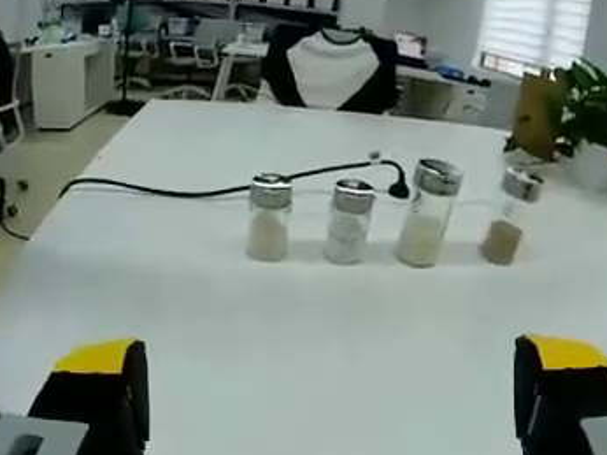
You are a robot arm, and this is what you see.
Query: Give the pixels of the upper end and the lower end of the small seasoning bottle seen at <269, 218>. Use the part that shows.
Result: <273, 175> and <266, 261>
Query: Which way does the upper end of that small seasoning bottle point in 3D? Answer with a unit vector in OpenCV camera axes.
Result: [0.11, -0.86, -0.49]
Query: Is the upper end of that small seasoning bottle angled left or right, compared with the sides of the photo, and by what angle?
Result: Right by 4 degrees
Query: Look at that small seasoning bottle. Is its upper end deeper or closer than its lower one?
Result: Closer
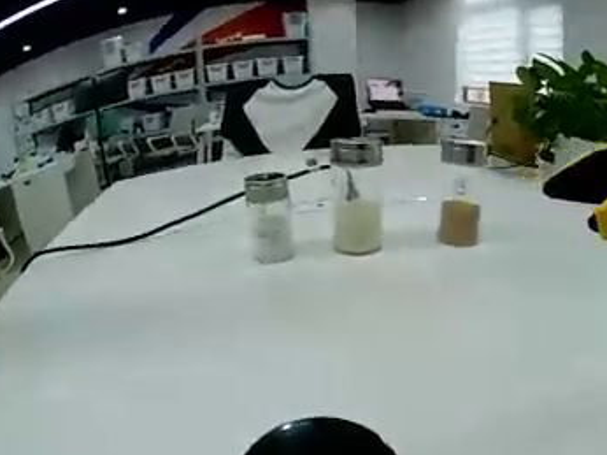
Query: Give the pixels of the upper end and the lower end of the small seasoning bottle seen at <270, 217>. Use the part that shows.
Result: <266, 173> and <274, 262>
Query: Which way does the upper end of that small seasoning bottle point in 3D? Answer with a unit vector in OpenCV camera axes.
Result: [-0.06, -0.95, -0.31]
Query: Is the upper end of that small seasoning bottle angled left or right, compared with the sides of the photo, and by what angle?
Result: Left by 5 degrees
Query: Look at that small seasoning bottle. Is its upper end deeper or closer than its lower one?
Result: Closer
